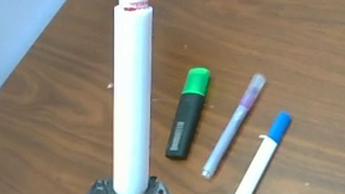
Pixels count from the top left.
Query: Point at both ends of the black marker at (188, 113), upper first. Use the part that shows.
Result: (201, 66) and (175, 159)
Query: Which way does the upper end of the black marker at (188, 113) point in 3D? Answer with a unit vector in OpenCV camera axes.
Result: [0.26, -0.87, 0.43]
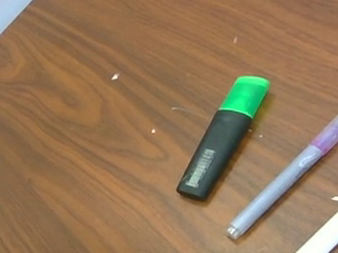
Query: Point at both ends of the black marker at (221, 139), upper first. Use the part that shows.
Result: (258, 76) and (187, 197)
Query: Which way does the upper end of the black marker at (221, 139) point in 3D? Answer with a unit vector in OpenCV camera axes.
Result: [0.45, -0.82, 0.34]
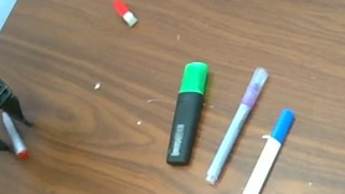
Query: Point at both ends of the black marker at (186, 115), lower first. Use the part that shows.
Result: (178, 166) and (196, 61)
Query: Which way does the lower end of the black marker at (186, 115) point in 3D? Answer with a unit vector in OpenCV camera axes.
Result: [-0.18, 0.88, -0.44]
